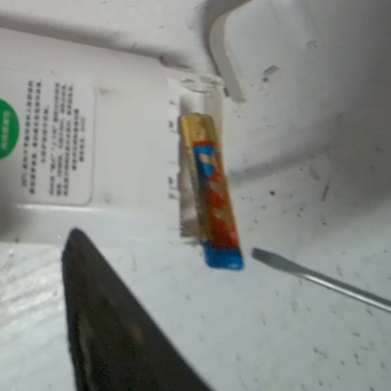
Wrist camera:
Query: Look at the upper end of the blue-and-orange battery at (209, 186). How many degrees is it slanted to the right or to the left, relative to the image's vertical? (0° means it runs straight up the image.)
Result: To the left by 11°.
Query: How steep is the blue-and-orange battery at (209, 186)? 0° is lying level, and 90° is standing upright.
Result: 8°.
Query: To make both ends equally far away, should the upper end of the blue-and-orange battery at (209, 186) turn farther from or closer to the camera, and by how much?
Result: Turn it farther from the camera by 4°.
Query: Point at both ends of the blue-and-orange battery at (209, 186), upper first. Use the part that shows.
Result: (195, 113) and (225, 269)
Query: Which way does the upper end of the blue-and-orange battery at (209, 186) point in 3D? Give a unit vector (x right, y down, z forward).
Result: x=-0.09, y=-0.99, z=-0.09
